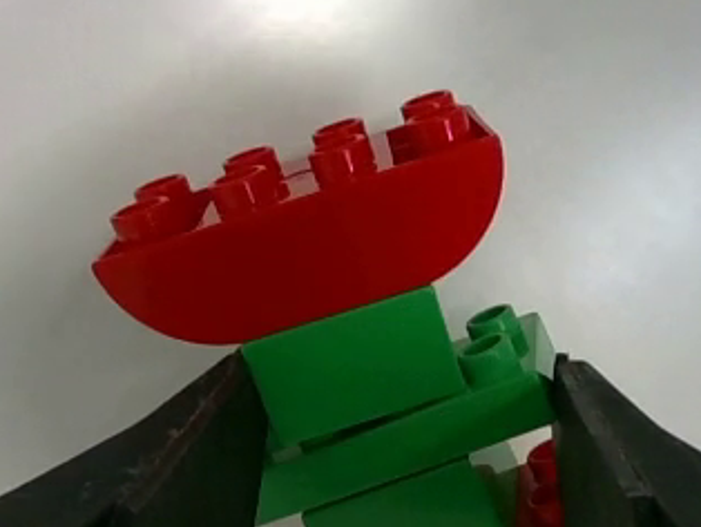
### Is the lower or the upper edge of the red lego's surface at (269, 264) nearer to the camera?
The upper edge.

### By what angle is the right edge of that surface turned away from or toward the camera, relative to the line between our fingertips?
4 degrees away from the camera.

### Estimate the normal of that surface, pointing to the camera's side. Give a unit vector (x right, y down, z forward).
x=-0.03, y=0.37, z=-0.93

